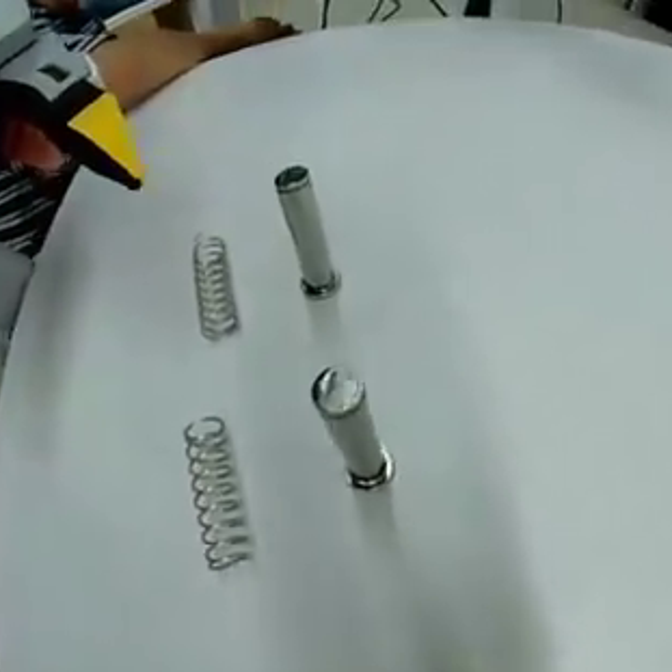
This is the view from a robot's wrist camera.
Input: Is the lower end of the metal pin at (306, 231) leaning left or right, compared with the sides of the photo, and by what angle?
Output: Right by 14 degrees
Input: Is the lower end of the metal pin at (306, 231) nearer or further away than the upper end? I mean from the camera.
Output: Further away
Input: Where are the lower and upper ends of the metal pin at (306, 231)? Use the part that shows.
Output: (323, 297) and (290, 166)
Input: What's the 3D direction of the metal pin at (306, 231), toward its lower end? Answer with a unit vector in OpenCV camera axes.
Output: (0.15, 0.55, 0.82)
